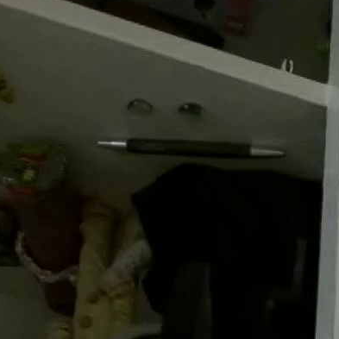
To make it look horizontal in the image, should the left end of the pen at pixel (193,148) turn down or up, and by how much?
Turn it down by 3°

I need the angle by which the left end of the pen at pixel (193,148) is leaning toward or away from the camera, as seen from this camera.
Away by 13°

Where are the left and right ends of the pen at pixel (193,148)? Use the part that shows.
(97,143) and (286,153)

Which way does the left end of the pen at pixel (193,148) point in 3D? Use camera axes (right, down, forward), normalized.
(-0.97, -0.05, 0.25)

